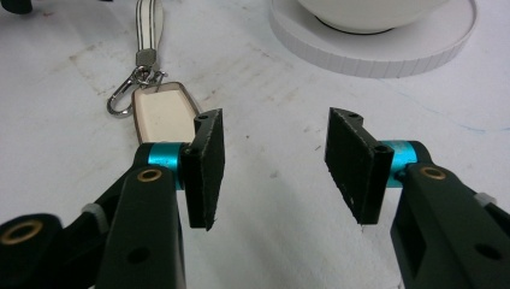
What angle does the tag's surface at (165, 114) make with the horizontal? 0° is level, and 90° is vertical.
2°
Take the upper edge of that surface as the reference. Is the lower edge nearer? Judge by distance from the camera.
Yes
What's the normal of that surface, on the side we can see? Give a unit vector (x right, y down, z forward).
x=-0.04, y=-0.55, z=-0.83
